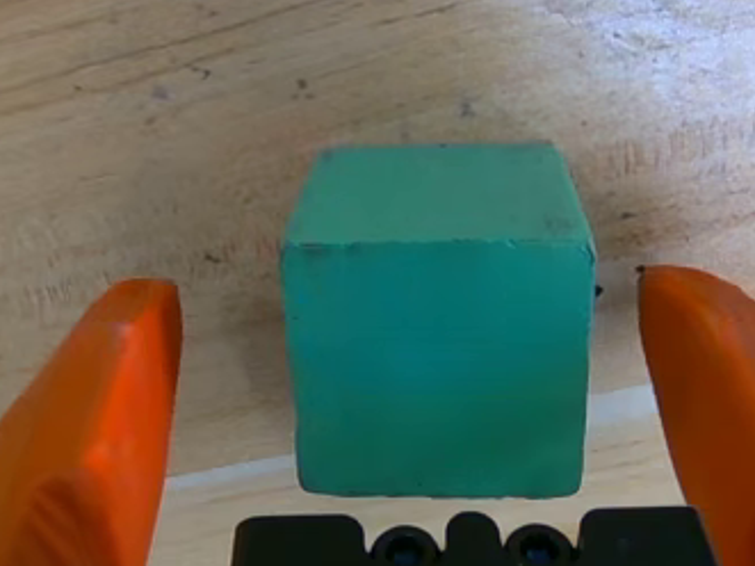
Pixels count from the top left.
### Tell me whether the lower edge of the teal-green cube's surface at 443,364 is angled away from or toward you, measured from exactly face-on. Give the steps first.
Normal (right, down, forward): [-0.06, 0.43, -0.90]
Result: Away.

